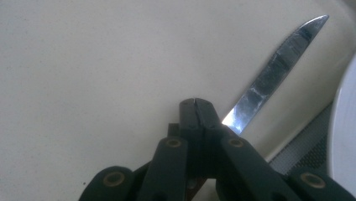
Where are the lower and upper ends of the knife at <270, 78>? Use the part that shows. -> <229, 129> and <322, 13>
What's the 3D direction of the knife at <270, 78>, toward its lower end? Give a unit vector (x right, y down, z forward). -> [-0.65, 0.76, -0.10]
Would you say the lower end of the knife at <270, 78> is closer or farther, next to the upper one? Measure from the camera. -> closer
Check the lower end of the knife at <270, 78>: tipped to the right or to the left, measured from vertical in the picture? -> left
